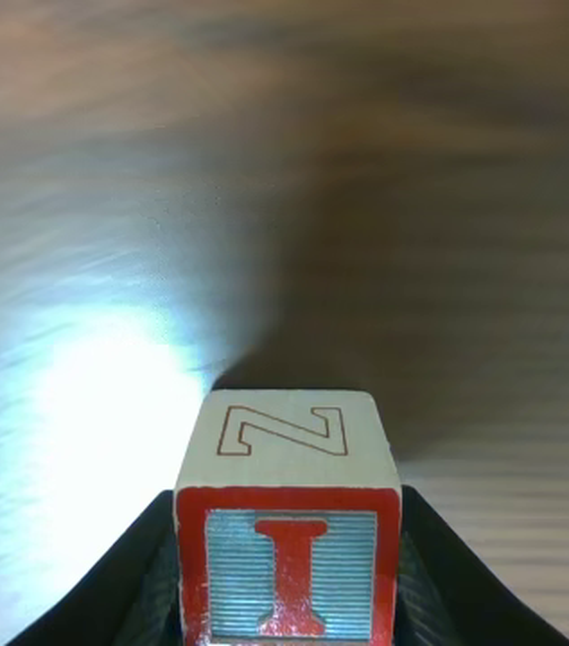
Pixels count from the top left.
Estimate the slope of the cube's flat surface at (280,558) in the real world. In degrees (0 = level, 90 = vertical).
3 deg
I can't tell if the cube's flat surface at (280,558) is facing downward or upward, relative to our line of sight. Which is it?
down
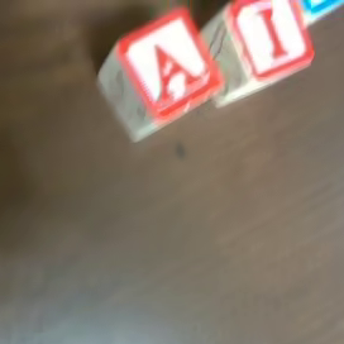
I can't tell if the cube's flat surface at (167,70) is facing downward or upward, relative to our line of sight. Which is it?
up
